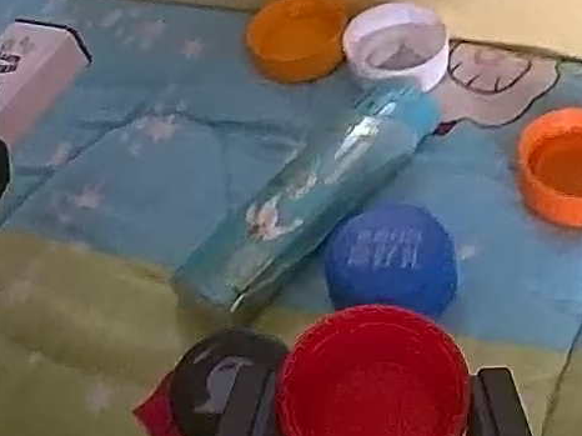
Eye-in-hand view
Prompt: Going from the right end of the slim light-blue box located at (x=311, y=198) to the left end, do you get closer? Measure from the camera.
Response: Yes.

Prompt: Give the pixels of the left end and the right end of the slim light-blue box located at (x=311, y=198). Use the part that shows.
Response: (x=197, y=310) and (x=426, y=87)

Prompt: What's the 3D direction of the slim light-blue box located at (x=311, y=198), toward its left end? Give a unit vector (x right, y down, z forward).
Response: x=-0.66, y=0.65, z=-0.38

